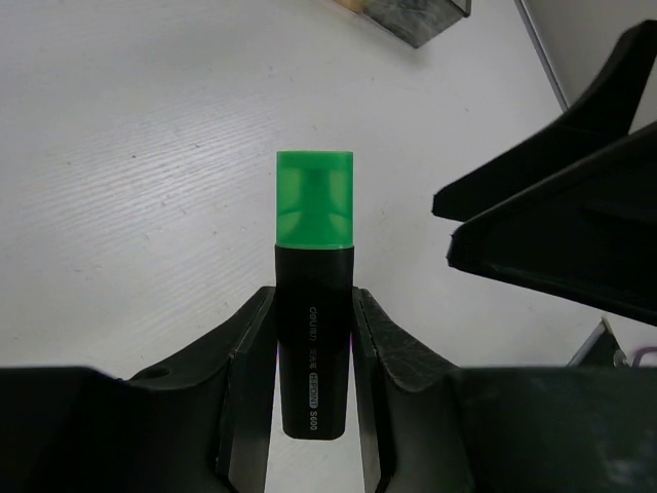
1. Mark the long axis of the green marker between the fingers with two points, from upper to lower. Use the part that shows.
(x=316, y=151) and (x=313, y=439)
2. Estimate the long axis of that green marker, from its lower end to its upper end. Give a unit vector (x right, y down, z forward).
x=0.02, y=-0.99, z=-0.17
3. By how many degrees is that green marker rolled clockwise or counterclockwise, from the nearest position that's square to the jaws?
CW by 2 degrees
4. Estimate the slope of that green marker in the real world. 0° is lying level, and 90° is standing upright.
18 degrees
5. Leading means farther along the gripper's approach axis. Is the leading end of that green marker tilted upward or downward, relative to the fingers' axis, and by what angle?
Up by 49 degrees
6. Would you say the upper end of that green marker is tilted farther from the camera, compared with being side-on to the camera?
No
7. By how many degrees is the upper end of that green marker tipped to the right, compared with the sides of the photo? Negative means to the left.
1
